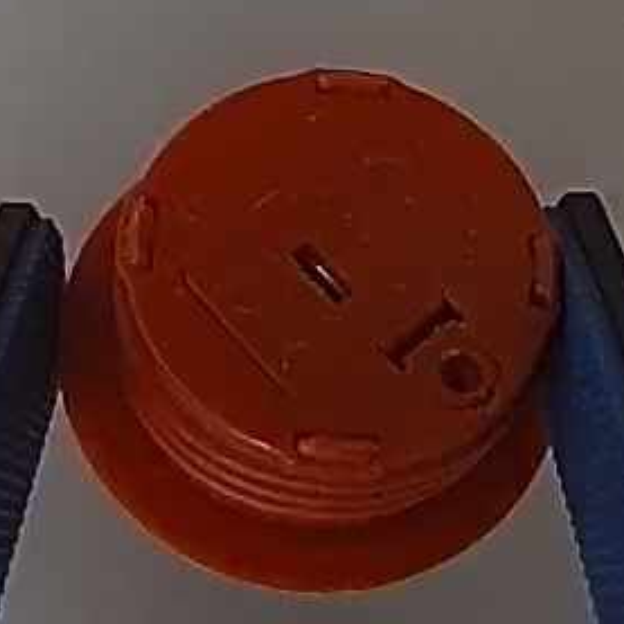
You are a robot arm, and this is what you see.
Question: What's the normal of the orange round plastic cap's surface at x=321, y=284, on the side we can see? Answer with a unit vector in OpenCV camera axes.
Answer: x=0.12, y=-0.37, z=-0.92

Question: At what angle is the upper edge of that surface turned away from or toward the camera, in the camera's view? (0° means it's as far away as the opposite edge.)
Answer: 23 degrees away

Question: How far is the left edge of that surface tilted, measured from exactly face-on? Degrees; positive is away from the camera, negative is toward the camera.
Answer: -8

